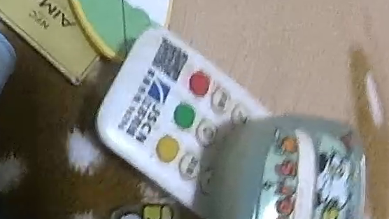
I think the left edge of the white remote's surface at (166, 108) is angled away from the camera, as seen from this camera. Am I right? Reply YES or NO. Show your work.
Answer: Normal (right, down, forward): (0.49, -0.20, -0.85)
Result: NO
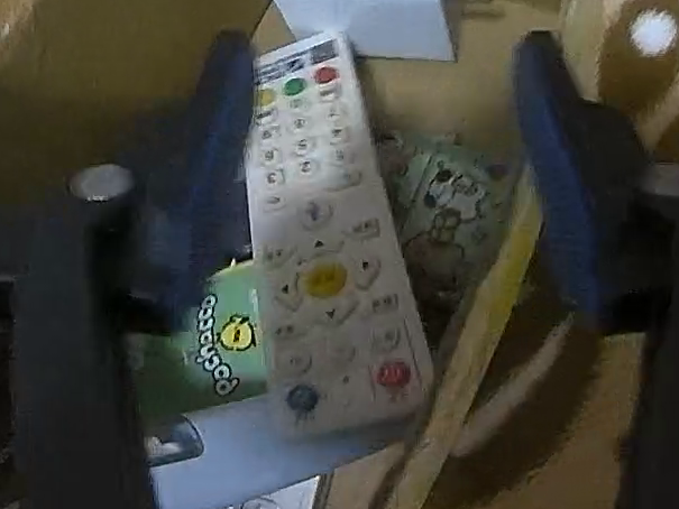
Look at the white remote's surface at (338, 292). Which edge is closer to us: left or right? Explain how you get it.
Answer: Normal (right, down, forward): (-0.37, -0.39, -0.84)
Result: Right.
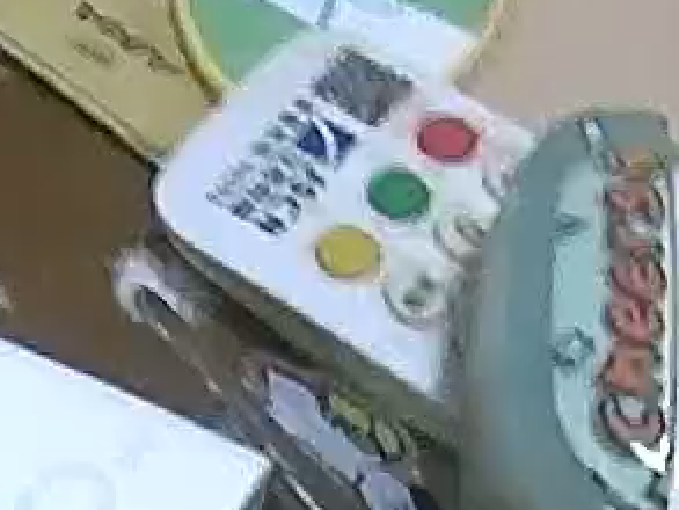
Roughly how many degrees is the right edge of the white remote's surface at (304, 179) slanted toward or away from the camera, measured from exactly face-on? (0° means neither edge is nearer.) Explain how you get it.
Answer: Normal (right, down, forward): (0.10, -0.58, -0.81)
Result: Away by 5 degrees.
